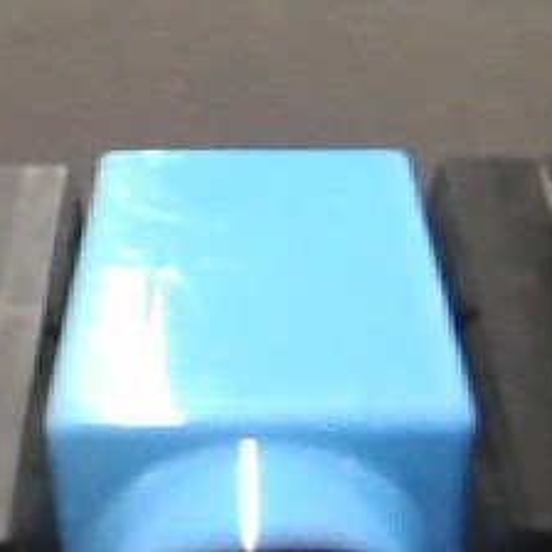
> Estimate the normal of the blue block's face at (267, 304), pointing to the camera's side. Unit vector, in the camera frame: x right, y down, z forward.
x=0.01, y=-0.79, z=-0.61
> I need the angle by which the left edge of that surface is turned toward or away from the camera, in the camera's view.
Toward by 1 degree
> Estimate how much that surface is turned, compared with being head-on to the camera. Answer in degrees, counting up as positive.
51
